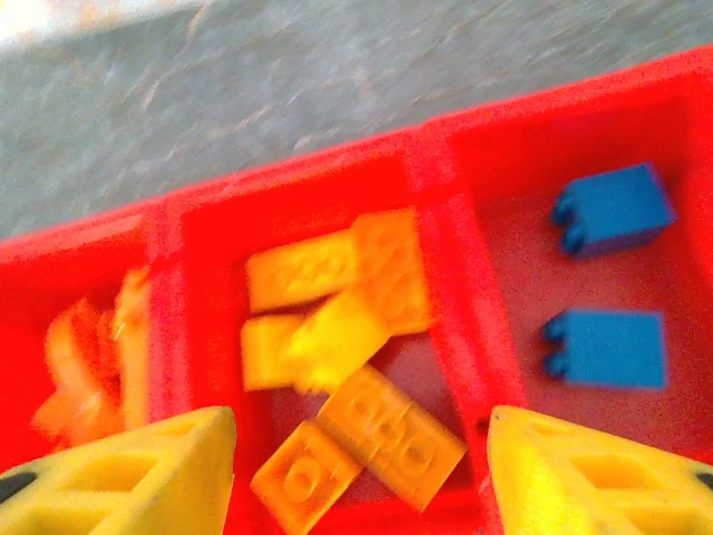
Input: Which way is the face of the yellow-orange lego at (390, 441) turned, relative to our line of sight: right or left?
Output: left
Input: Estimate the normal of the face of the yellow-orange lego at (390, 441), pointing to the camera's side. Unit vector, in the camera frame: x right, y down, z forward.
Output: (-0.26, -0.28, -0.92)
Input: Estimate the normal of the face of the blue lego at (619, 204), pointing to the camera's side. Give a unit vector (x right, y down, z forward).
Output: (-0.24, -0.25, -0.94)
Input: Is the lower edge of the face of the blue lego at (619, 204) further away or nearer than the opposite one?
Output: nearer
